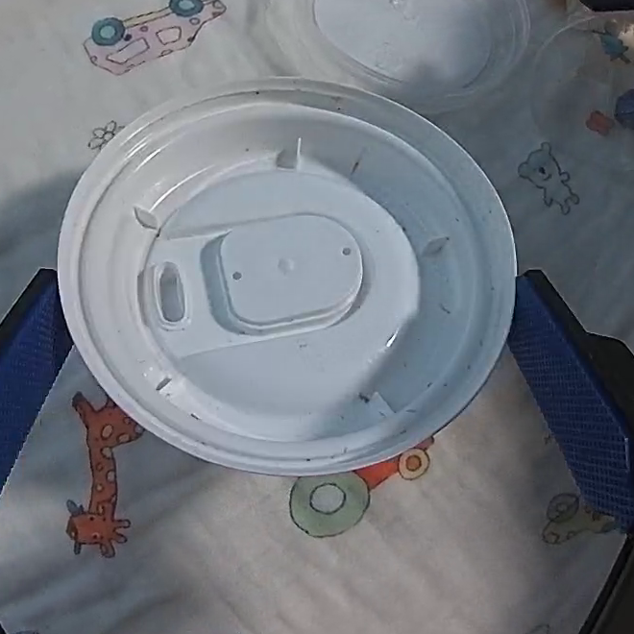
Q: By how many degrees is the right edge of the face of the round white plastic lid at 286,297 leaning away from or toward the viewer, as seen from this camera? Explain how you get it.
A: Normal (right, down, forward): [0.07, -0.27, -0.96]
Result: Away by 2 degrees.
